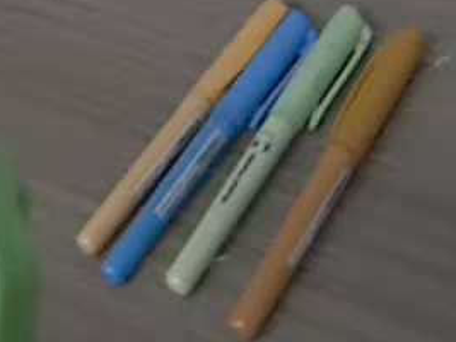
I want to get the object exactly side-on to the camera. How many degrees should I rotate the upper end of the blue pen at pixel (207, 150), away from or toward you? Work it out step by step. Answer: Ends: upper (309, 17); lower (107, 279)
Axis, lower to upper (right, down, forward): (0.57, -0.73, 0.38)
Result: Turn it 23° toward me
